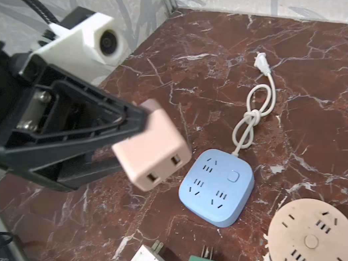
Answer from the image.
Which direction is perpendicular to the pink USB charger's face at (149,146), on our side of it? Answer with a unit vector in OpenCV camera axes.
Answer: x=-0.25, y=-0.47, z=-0.85
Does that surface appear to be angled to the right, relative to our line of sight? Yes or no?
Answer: No
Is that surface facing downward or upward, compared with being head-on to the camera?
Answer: Upward
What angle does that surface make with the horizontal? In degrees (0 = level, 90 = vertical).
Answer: 15 degrees
